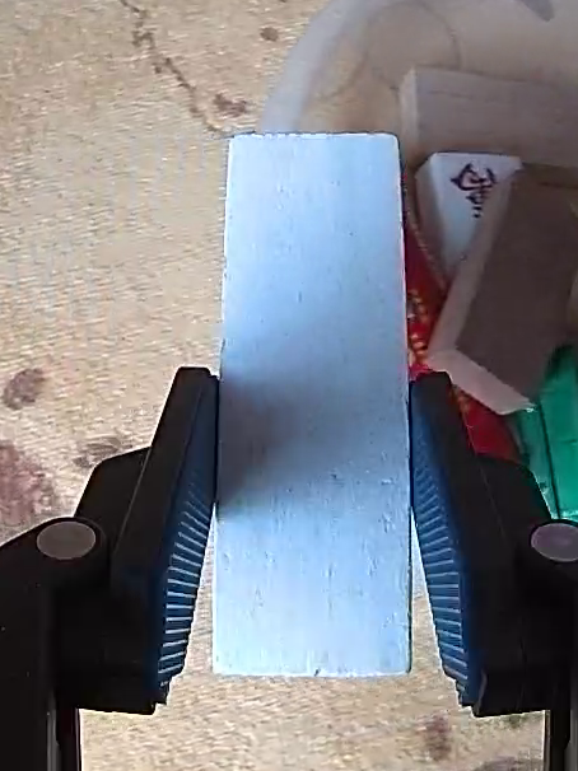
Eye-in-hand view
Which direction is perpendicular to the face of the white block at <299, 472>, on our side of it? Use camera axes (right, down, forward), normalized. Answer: [0.00, -0.13, -0.99]
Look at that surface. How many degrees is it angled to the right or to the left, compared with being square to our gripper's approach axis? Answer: 1 degree right
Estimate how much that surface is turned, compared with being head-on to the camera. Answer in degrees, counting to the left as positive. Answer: -1
